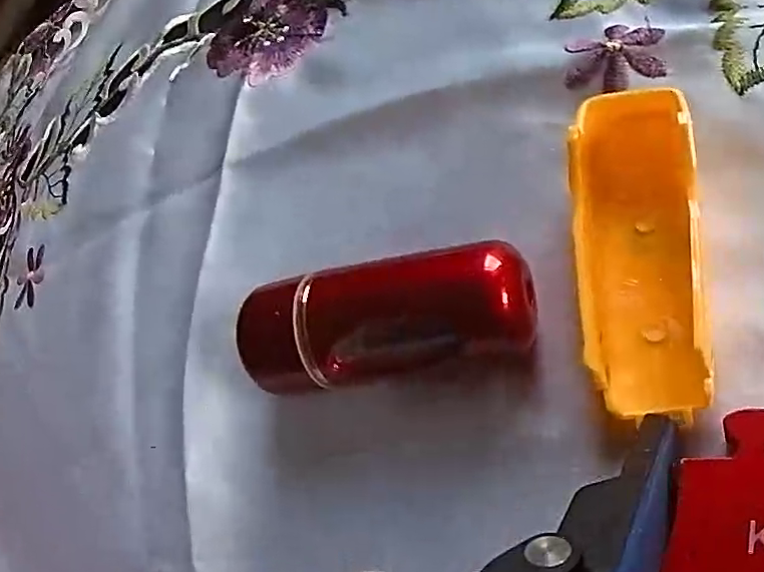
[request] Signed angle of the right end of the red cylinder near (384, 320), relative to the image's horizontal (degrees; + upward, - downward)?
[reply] 12
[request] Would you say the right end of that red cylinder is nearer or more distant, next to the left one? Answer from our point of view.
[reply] Nearer
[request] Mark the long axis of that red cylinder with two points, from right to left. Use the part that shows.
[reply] (533, 288) and (238, 352)
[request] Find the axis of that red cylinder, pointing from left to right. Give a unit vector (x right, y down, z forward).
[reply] [0.89, -0.19, -0.41]
